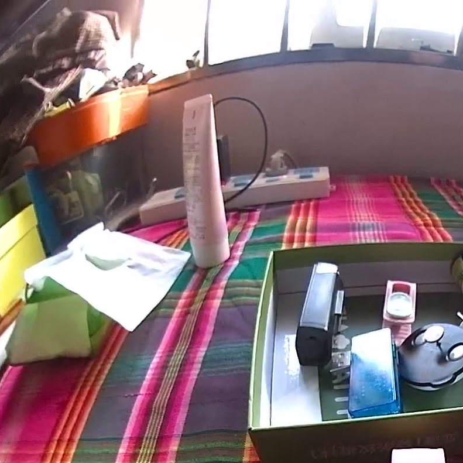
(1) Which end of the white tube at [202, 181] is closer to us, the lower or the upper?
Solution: Upper.
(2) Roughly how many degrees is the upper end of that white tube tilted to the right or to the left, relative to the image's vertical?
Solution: Left by 5 degrees.
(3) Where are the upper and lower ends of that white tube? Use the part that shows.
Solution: [198, 96] and [213, 266]
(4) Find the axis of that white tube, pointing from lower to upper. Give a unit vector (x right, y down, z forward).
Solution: x=-0.15, y=-0.94, z=-0.31
